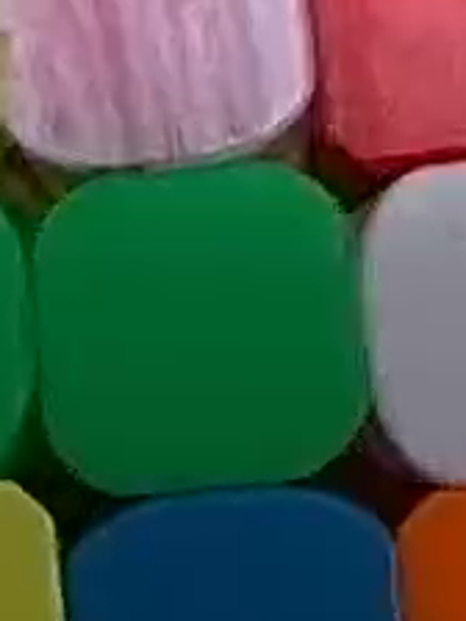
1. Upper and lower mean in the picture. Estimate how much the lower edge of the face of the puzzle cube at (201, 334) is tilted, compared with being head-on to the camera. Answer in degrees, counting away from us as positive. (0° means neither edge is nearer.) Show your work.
Normal (right, down, forward): [-0.03, 0.01, -1.00]
Result: 1
